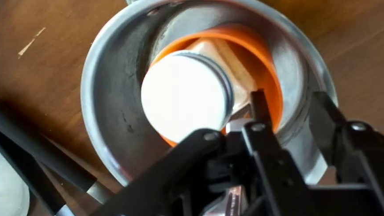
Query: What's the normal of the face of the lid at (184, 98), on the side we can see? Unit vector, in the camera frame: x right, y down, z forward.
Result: x=-0.30, y=0.31, z=-0.90
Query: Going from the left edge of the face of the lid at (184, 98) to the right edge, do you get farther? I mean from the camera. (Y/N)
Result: N
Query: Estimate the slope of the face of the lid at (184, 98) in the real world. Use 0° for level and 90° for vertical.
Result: 8 degrees
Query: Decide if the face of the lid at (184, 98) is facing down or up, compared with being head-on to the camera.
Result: Down
